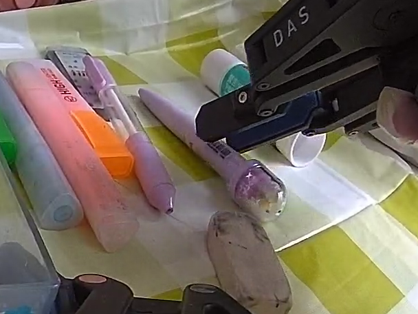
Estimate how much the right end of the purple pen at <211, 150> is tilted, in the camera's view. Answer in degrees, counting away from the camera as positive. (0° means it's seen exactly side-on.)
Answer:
-47
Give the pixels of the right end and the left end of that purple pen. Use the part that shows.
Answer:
<280, 213> and <139, 91>
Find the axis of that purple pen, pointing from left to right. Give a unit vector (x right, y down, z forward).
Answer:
[0.55, 0.45, -0.71]
